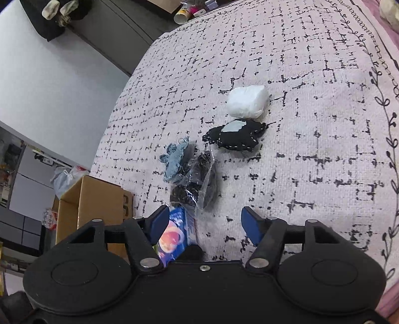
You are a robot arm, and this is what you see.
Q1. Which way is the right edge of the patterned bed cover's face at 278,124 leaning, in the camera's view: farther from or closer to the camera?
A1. Closer.

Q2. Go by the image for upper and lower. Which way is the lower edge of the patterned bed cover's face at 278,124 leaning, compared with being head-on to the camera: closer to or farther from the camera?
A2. Closer.

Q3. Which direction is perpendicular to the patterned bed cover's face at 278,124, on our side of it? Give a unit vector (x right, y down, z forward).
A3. x=-0.59, y=-0.37, z=-0.72

